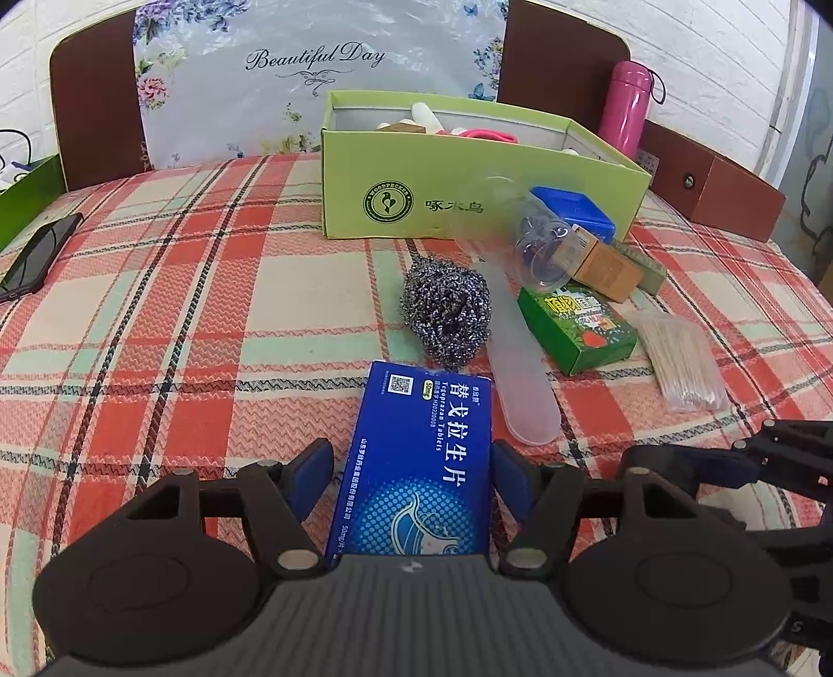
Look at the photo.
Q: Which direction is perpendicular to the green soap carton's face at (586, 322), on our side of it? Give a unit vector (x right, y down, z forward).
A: (0.14, -0.74, -0.66)
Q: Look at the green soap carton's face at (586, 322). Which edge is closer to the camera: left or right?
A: the left edge
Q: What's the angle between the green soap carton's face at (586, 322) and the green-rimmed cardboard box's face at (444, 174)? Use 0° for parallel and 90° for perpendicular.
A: 84 degrees
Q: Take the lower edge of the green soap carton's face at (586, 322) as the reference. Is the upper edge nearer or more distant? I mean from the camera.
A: more distant
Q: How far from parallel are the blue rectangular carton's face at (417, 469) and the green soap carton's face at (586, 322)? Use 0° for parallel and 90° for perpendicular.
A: 3 degrees
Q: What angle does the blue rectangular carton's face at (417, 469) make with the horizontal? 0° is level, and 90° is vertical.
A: 1 degree
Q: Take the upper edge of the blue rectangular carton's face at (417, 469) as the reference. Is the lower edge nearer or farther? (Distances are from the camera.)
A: nearer
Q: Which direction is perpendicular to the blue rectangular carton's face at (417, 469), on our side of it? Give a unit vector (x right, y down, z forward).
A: (0.10, -0.72, -0.68)
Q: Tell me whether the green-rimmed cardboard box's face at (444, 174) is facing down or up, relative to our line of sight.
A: down
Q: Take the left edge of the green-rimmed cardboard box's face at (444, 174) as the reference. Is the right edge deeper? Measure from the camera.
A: yes
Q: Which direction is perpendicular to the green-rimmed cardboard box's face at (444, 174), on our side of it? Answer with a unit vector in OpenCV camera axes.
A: (0.16, 0.74, -0.65)
